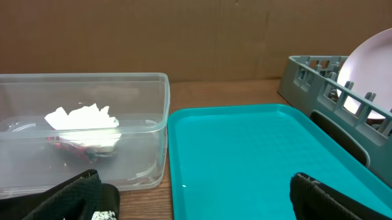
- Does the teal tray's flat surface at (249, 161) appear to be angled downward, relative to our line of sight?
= No
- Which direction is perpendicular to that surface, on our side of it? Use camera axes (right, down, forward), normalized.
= x=0.03, y=-0.85, z=-0.52
